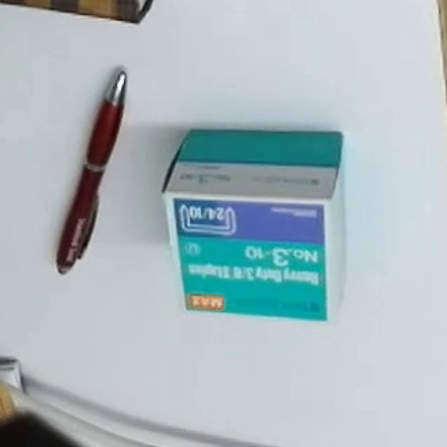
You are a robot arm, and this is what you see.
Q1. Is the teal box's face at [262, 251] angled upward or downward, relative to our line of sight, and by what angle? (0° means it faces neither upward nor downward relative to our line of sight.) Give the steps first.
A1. Normal (right, down, forward): (-0.17, 0.58, -0.80)
Result: 37° down.

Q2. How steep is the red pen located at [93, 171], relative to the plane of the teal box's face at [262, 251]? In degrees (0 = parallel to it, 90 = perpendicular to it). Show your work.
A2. Ends: upper [121, 69]; lower [64, 274]
Axis, lower to upper (right, down, forward): (0.29, -0.76, -0.58)
Other normal: (-0.17, 0.58, -0.80)
Result: 2°.

